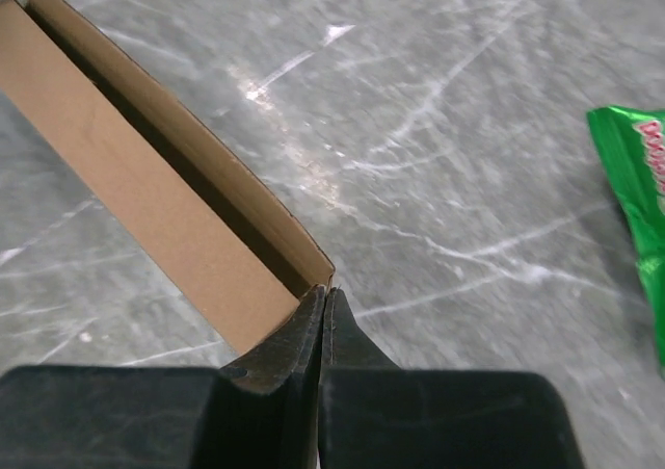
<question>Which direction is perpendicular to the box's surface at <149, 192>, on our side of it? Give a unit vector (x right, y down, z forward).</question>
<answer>x=-0.19, y=-0.09, z=-0.98</answer>
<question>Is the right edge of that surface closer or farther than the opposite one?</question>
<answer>Closer</answer>
